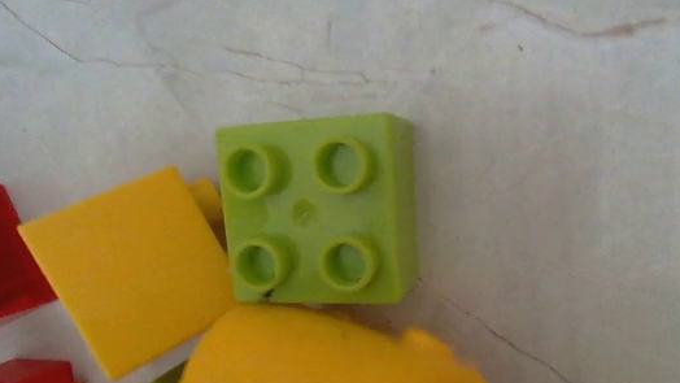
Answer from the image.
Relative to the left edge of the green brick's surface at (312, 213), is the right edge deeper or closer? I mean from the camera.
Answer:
closer
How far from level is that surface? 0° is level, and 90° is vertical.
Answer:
1 degree
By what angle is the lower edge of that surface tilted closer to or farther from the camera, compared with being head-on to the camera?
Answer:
farther from the camera by 8 degrees
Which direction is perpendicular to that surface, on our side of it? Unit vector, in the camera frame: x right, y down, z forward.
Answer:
(-0.32, 0.08, -0.94)
